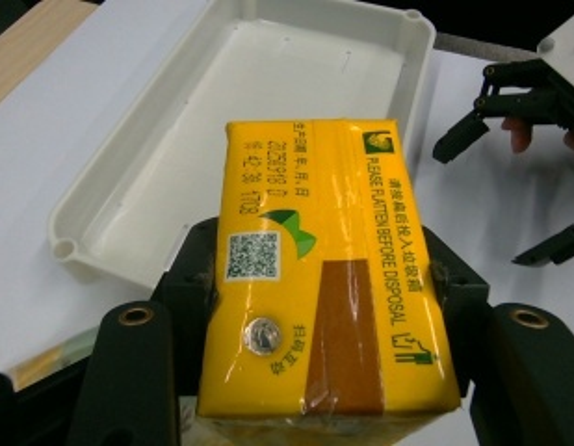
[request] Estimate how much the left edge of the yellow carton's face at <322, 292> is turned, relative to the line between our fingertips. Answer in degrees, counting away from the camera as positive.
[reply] -1
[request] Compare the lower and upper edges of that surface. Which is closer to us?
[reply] Lower
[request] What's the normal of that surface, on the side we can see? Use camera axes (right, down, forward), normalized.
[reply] x=0.05, y=-0.52, z=-0.85
